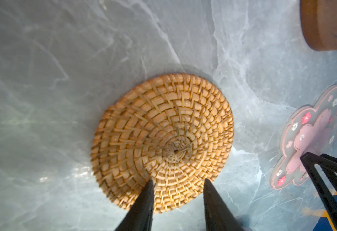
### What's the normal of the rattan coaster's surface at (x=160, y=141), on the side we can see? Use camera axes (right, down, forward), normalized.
(0.30, 0.28, -0.91)

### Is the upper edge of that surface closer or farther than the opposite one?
closer

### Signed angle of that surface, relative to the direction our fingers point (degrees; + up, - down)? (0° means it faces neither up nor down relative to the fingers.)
10

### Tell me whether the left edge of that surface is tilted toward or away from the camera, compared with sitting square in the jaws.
toward

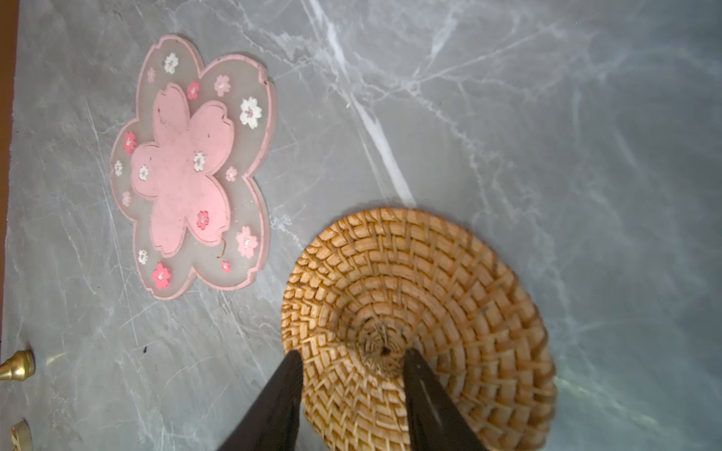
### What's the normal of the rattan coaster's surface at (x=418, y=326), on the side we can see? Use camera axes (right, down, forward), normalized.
(-0.38, 0.00, -0.93)

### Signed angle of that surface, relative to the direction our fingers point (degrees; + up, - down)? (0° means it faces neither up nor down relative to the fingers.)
27

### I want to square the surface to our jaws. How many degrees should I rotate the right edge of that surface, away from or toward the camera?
turn it 23 deg away from the camera

